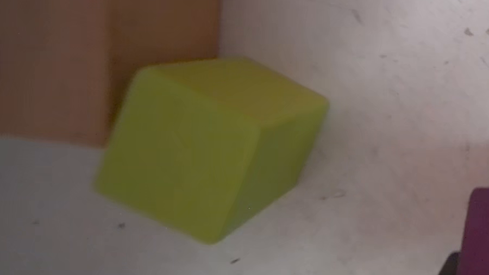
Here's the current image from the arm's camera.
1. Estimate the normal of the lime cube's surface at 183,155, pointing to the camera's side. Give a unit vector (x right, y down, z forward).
(-0.58, 0.30, -0.76)
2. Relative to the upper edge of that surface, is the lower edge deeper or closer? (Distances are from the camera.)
Deeper
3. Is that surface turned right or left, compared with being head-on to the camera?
Left
